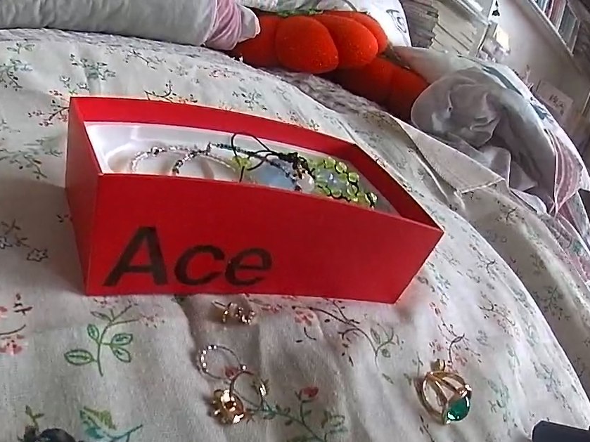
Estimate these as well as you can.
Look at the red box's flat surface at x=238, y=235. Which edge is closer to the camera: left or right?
the left edge
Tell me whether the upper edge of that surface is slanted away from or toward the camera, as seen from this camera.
toward the camera
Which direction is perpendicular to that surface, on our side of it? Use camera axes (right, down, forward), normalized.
x=0.42, y=0.58, z=-0.69
